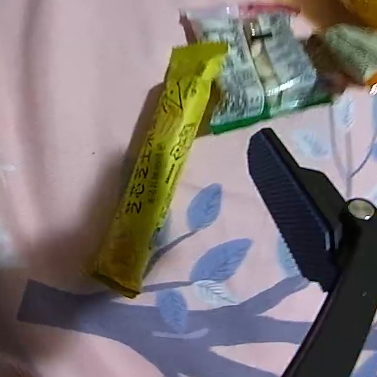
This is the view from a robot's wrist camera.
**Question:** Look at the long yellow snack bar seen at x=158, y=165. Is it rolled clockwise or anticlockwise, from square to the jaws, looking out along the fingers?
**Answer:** Clockwise

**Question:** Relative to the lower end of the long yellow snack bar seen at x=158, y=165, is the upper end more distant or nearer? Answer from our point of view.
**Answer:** More distant

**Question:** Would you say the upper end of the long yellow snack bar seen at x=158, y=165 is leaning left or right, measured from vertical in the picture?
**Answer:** Right

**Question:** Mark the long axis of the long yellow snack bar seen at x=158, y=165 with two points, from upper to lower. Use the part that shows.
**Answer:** x=200, y=36 and x=109, y=290

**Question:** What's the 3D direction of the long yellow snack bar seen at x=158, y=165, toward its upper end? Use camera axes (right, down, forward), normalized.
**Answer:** (0.30, -0.95, 0.09)

